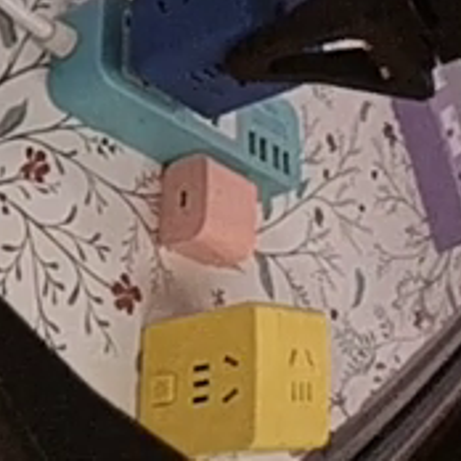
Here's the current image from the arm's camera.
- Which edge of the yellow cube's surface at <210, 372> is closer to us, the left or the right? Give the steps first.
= Normal (right, down, forward): [-0.56, -0.18, -0.81]
Result: Right
